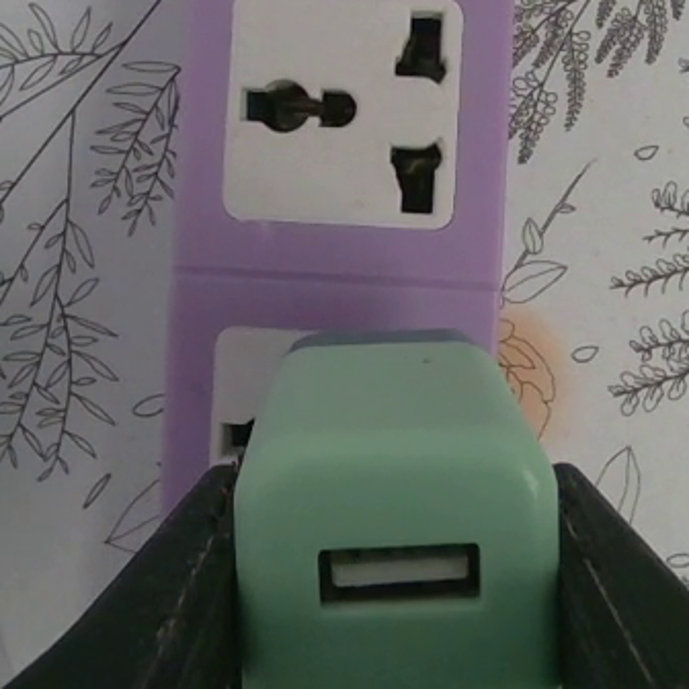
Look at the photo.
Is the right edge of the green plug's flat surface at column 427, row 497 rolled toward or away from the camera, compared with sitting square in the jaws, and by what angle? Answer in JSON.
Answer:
{"direction": "away", "degrees": 2}
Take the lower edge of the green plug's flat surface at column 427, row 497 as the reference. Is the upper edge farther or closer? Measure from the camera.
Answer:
Closer
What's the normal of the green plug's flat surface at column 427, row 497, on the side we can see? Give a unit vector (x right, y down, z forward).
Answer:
x=-0.01, y=0.29, z=-0.96
